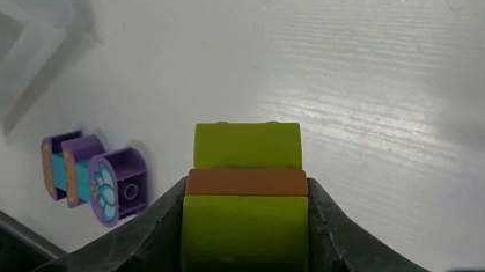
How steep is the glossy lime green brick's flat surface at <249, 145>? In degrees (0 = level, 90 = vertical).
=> 52 degrees.
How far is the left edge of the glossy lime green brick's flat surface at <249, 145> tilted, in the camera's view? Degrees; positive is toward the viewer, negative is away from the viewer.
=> -2
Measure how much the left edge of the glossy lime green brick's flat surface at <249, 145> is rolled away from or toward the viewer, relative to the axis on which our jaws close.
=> 1 degree toward.
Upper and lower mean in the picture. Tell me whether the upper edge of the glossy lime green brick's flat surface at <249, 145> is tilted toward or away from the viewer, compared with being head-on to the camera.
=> Away.
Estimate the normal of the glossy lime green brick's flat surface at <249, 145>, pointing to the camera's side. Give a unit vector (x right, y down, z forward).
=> x=-0.04, y=-0.42, z=-0.90
